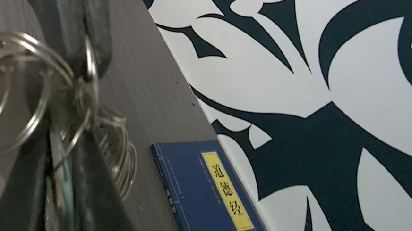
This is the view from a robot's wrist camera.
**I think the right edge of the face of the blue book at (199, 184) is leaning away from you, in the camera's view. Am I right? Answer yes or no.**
yes

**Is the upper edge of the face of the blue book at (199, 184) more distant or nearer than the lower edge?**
more distant

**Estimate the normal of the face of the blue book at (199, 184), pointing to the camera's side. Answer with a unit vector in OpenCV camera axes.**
x=0.61, y=-0.52, z=-0.60

